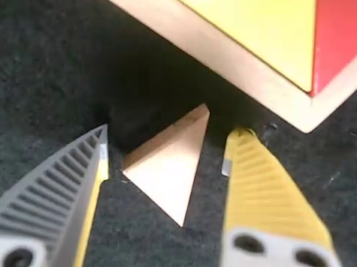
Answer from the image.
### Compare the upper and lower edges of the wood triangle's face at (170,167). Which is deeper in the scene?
The lower edge

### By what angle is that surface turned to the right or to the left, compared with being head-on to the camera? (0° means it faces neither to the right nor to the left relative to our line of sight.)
15 degrees to the right

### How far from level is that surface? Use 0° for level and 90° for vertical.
6 degrees

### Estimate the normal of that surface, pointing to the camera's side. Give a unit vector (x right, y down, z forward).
x=0.22, y=0.58, z=-0.78

